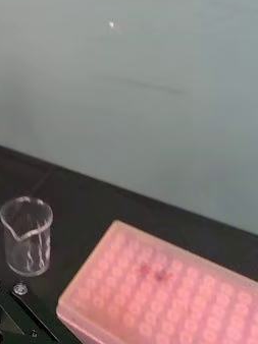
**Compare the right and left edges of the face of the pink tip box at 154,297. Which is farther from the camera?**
right

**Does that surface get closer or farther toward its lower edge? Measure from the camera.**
closer

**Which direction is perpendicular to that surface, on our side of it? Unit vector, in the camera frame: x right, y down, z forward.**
x=0.15, y=-0.74, z=-0.65

